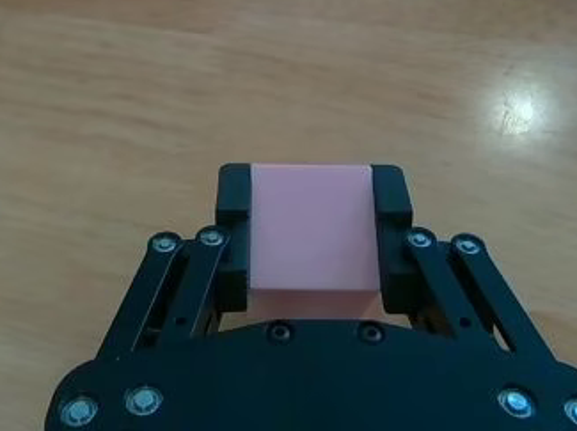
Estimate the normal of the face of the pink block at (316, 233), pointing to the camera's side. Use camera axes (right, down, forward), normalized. x=0.01, y=-0.50, z=-0.87
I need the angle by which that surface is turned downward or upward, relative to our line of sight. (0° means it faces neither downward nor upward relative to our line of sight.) Upward by 29 degrees.
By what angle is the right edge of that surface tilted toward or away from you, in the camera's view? Away from me by 3 degrees.
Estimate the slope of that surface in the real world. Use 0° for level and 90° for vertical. 11 degrees.
